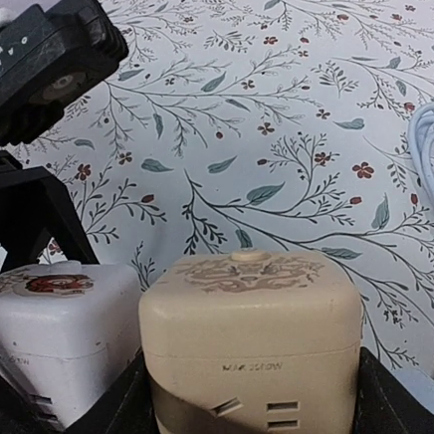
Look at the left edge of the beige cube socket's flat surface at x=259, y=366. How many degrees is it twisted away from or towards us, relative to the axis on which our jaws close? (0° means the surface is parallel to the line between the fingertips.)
1 degree towards us
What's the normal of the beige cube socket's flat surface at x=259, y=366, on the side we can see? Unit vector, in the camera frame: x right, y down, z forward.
(-0.09, 0.05, -0.99)
